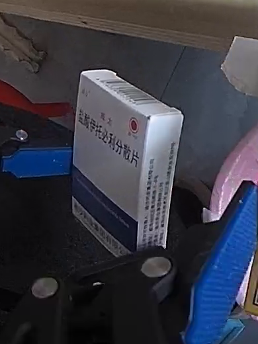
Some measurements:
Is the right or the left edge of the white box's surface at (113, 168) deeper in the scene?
Left
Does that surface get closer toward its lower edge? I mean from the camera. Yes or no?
No
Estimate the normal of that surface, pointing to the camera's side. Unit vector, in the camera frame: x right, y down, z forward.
x=-0.80, y=0.18, z=-0.57
